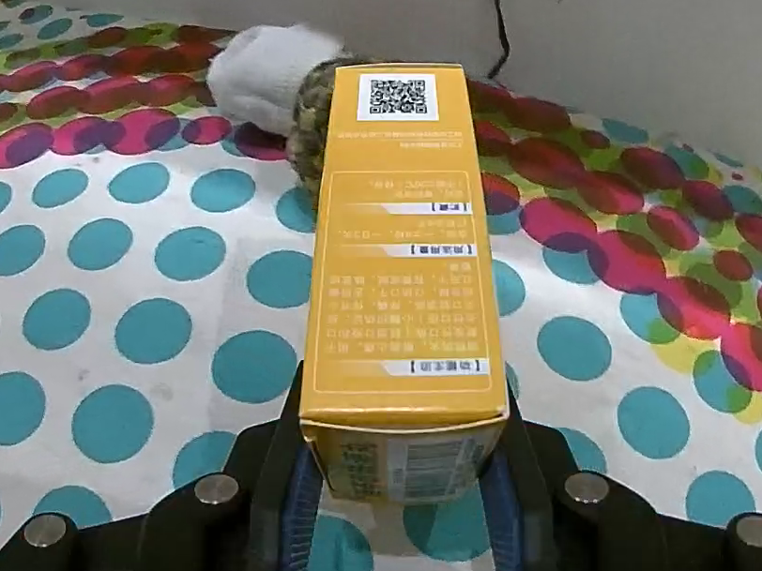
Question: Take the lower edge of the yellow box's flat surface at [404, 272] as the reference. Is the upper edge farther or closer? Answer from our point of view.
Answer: farther

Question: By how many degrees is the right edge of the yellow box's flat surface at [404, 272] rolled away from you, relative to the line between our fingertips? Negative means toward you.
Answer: 0

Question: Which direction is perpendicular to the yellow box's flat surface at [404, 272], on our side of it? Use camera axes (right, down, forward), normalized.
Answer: x=-0.02, y=-0.54, z=-0.84

